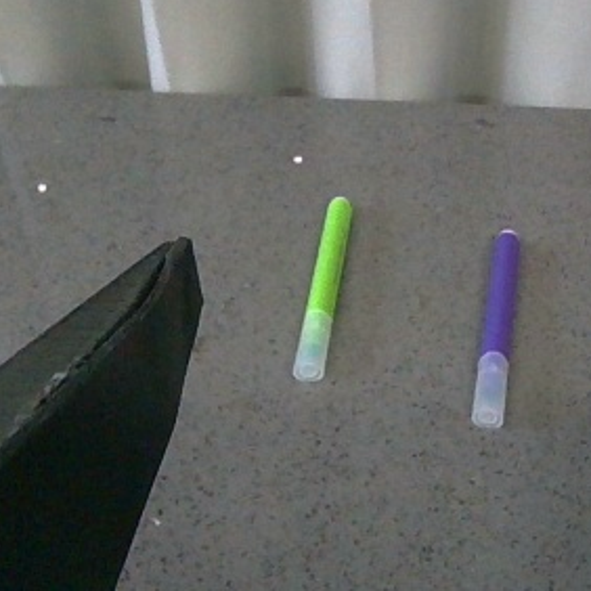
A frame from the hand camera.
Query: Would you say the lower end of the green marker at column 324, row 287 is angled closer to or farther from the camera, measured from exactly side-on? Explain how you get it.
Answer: Ends: lower column 306, row 381; upper column 342, row 197
Axis, upper to lower (right, down, forward): (-0.16, 0.75, -0.64)
Result: Closer.
